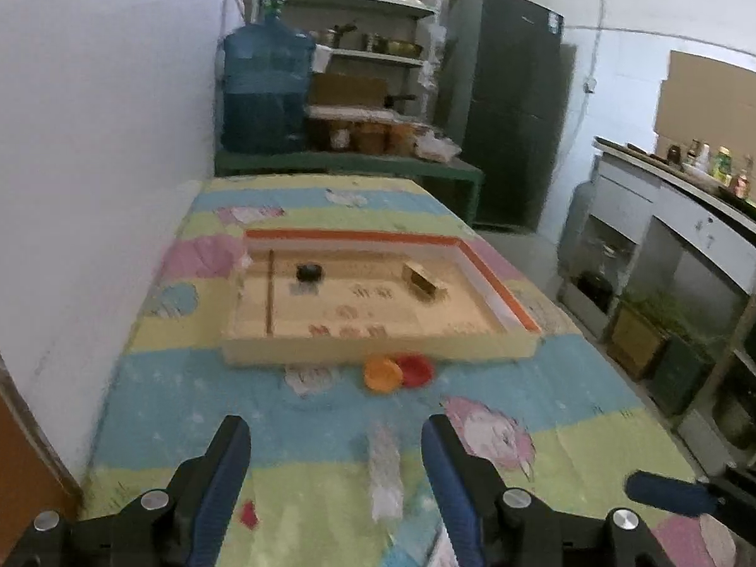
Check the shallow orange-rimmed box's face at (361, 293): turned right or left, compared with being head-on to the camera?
right
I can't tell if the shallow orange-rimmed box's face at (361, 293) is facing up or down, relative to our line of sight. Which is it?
up
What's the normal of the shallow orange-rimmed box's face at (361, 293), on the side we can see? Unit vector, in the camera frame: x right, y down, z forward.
(0.16, -0.86, -0.49)
